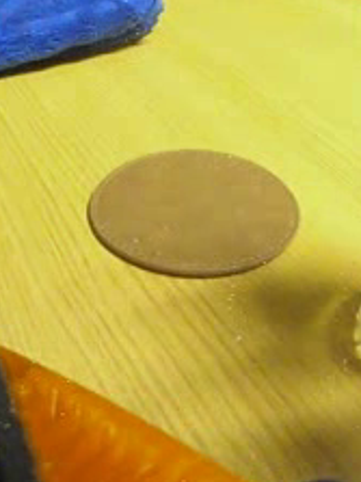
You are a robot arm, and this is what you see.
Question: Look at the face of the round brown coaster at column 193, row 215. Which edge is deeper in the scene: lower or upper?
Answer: Upper.

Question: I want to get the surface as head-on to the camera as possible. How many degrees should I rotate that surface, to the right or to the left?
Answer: Turn it 9 degrees left.

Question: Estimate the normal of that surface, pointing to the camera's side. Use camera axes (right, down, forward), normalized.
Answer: (0.10, -0.74, -0.66)

